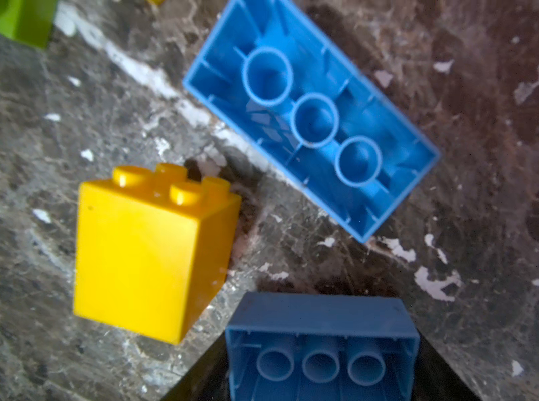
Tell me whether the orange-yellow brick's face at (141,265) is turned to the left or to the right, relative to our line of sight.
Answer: To the left.
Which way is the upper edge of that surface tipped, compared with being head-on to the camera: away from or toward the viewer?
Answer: Toward the viewer.
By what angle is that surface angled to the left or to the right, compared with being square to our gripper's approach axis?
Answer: To the left by 2°.
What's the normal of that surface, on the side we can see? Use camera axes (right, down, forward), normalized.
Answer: [-0.23, 0.19, -0.95]
